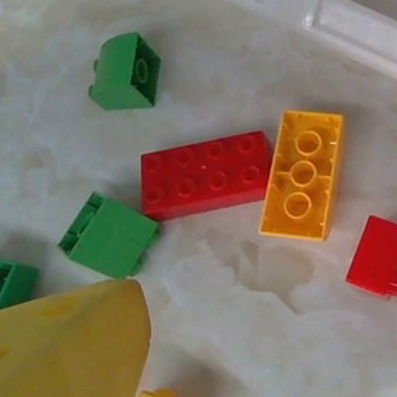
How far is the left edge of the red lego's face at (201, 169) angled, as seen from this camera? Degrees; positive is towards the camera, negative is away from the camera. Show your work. Normal (right, down, forward): x=-0.36, y=-0.24, z=-0.90
Result: -21
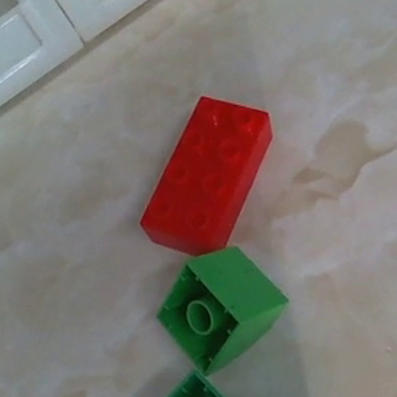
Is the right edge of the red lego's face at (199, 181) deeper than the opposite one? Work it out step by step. Normal (right, down, forward): x=-0.20, y=-0.44, z=-0.88
Result: no
